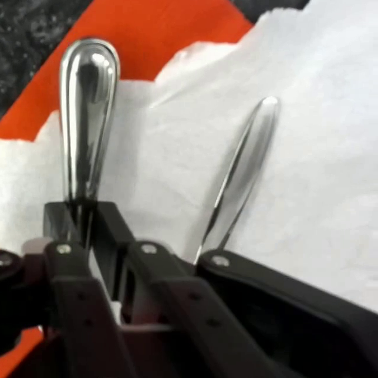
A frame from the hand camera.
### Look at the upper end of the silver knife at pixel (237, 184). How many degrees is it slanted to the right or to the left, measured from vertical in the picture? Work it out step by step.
Ends: upper (273, 96); lower (203, 266)
Result: 22° right

